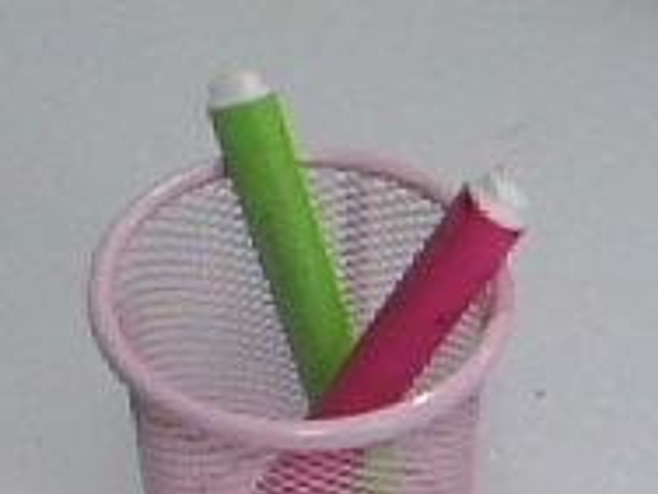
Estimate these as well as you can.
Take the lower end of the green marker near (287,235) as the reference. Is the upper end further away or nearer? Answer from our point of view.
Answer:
nearer
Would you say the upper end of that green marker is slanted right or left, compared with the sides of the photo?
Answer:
left
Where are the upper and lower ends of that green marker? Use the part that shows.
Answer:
(232,71) and (339,390)
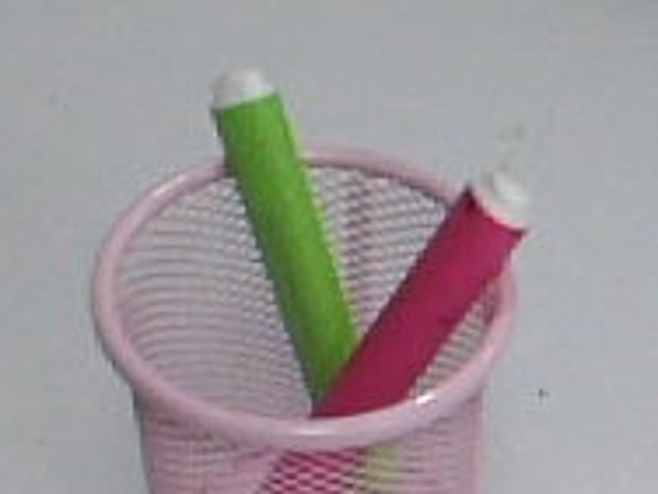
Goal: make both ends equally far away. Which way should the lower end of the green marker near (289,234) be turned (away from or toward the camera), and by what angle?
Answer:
turn it 13° toward the camera
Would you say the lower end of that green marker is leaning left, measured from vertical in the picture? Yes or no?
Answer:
no
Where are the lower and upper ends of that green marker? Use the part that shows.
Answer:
(342,389) and (233,71)
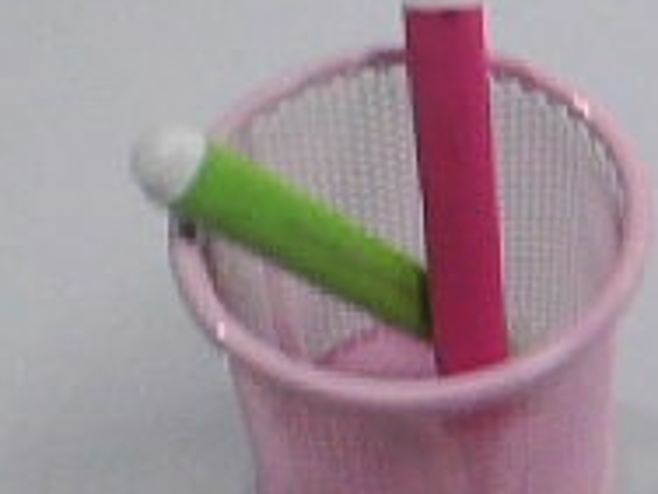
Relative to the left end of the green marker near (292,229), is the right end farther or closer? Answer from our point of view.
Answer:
farther
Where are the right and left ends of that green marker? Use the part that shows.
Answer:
(440,314) and (138,140)
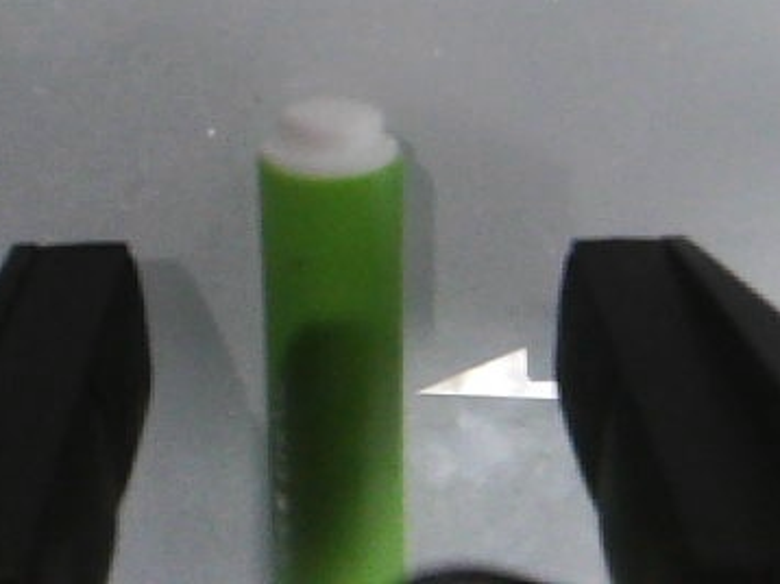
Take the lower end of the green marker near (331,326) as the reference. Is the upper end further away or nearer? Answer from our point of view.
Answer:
nearer
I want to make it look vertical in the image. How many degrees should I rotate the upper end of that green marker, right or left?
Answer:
0°
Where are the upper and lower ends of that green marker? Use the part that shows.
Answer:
(330,98) and (332,583)
